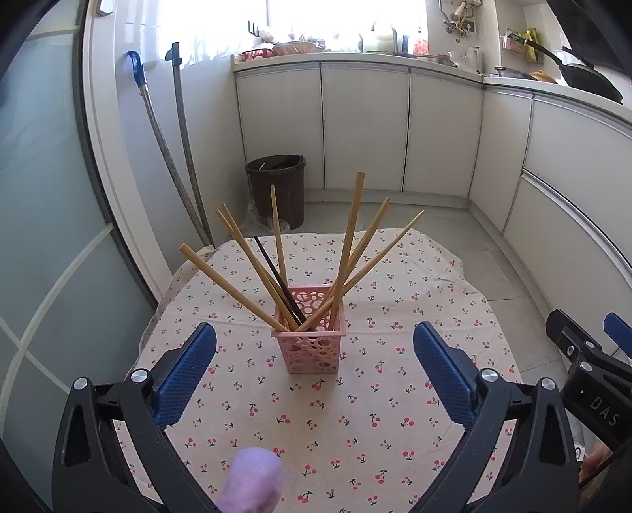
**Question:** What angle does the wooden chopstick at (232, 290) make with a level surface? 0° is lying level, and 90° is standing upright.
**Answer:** 57 degrees

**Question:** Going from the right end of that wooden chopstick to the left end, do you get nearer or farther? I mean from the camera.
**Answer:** nearer

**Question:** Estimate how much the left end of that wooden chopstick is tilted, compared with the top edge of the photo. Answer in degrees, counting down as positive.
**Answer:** -39

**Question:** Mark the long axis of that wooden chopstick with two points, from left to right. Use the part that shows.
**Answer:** (181, 245) and (286, 332)

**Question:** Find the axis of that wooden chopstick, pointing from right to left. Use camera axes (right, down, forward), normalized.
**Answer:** [-0.57, -0.65, -0.50]

